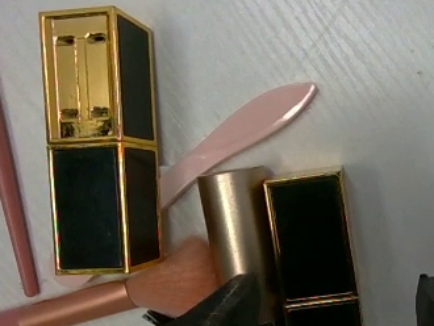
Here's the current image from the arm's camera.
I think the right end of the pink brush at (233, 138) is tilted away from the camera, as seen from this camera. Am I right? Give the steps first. Ends: right (313, 82); left (151, 196)
Axis, left to right (right, down, forward): x=0.80, y=-0.57, z=-0.20
Result: No
